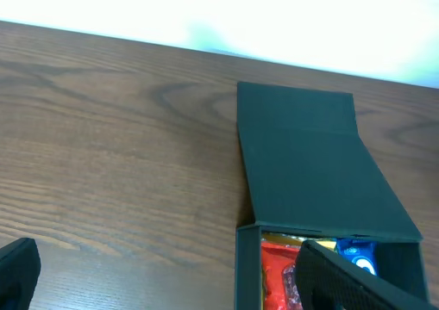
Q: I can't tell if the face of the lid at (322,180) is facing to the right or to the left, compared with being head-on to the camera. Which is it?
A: to the right
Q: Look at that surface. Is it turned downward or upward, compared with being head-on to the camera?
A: upward
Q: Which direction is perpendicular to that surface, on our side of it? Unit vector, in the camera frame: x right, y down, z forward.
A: x=0.21, y=-0.68, z=-0.70
